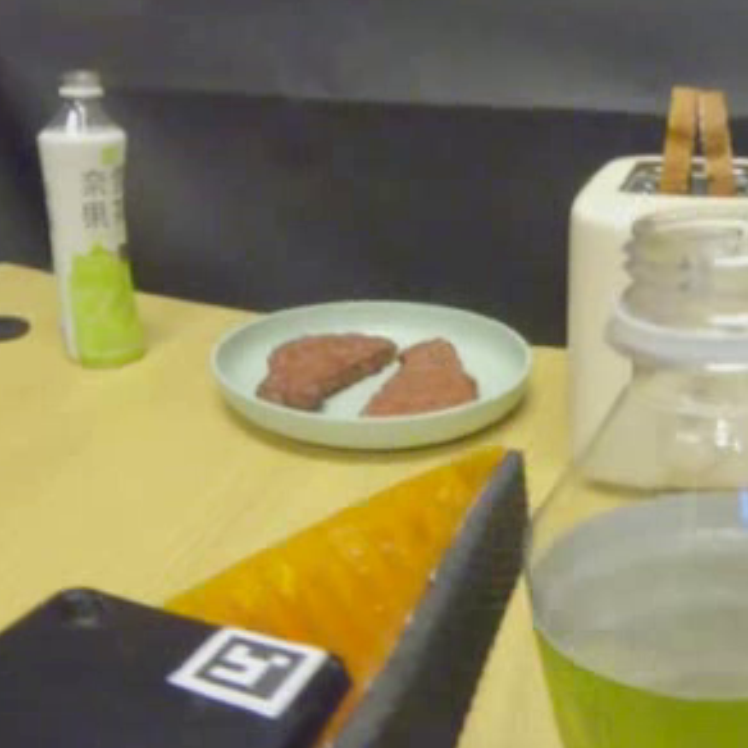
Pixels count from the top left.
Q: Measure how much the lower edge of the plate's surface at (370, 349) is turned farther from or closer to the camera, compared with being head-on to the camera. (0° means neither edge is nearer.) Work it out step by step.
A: Normal (right, down, forward): (0.00, -0.89, -0.45)
Result: 65 degrees closer
